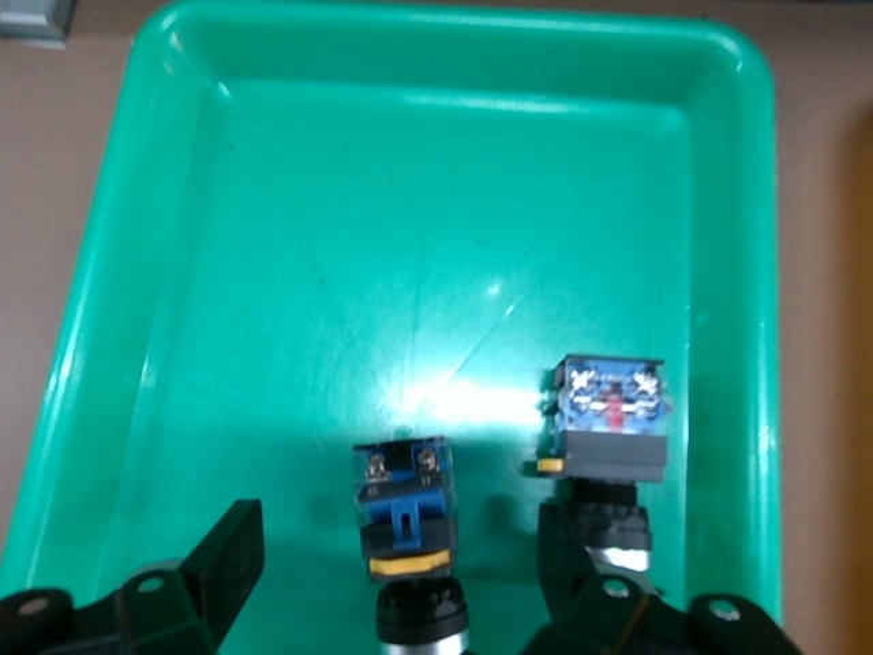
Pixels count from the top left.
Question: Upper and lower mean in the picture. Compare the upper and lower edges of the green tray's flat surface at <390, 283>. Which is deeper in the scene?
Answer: the upper edge

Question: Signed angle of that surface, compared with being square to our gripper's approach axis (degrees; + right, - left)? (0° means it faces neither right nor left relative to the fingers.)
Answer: -2

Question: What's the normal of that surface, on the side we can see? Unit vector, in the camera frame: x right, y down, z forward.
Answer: [-0.04, -0.20, -0.98]

